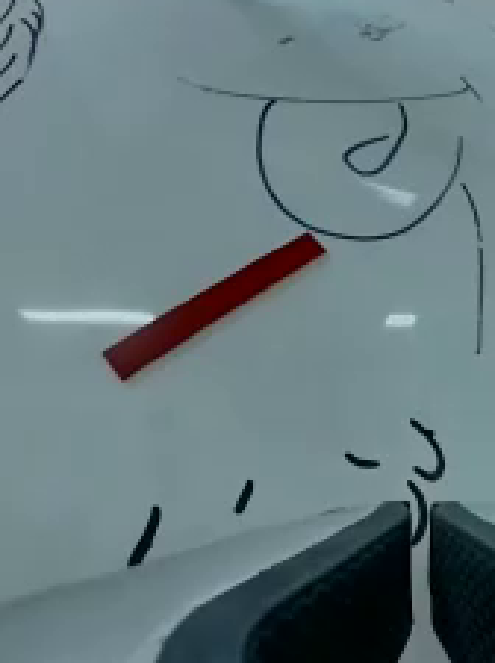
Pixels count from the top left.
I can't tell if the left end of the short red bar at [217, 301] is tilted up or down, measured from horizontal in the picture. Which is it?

down

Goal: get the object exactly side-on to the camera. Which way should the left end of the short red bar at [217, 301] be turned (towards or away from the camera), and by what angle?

turn it 20 degrees away from the camera

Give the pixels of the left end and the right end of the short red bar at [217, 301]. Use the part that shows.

[112, 367] and [319, 240]

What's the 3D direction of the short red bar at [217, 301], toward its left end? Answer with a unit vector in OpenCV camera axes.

x=-0.78, y=0.53, z=-0.34

